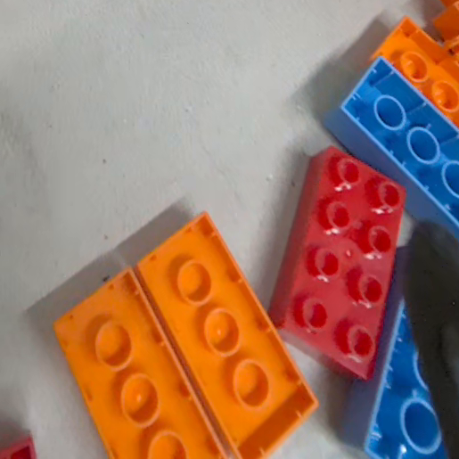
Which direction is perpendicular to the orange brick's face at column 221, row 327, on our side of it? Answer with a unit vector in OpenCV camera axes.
[0.32, -0.11, -0.94]

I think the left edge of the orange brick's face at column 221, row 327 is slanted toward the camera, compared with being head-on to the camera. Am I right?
yes

